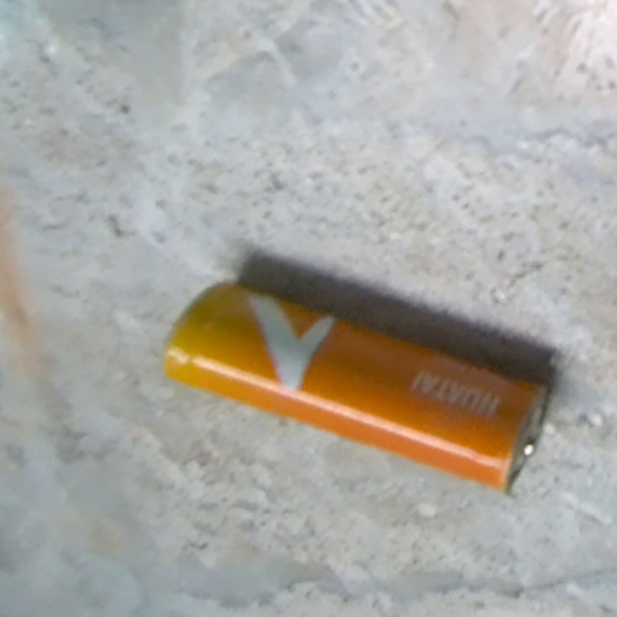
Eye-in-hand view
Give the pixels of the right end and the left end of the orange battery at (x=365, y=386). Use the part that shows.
(x=532, y=447) and (x=179, y=318)

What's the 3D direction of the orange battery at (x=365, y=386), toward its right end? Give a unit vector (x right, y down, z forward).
x=0.83, y=0.40, z=-0.39

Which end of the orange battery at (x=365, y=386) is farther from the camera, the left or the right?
the left end

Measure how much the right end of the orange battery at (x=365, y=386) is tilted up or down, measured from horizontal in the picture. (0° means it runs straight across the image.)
down by 20 deg

